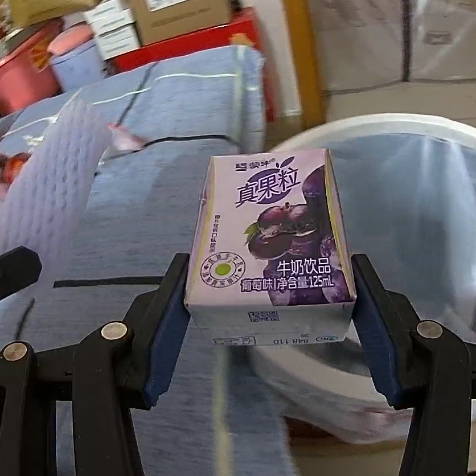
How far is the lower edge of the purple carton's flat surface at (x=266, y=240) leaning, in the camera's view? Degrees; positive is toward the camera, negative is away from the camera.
38
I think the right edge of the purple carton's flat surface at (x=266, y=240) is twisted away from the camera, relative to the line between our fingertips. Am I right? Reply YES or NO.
NO
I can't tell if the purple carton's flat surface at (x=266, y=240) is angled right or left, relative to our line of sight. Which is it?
Left
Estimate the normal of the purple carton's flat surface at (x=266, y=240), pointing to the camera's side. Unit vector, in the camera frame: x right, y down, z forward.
x=-0.21, y=-0.62, z=-0.76
